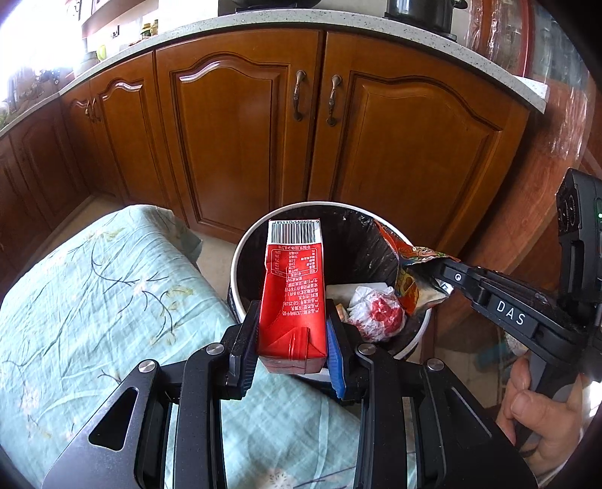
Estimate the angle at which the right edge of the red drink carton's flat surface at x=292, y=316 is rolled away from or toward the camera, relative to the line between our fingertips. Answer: Toward by 5°
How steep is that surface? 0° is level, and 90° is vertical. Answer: 7°
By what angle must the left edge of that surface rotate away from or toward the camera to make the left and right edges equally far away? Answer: Turn it toward the camera by 5°
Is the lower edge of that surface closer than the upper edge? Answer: Yep
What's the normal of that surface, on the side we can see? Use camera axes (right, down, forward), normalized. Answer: x=-0.05, y=-0.69, z=-0.72
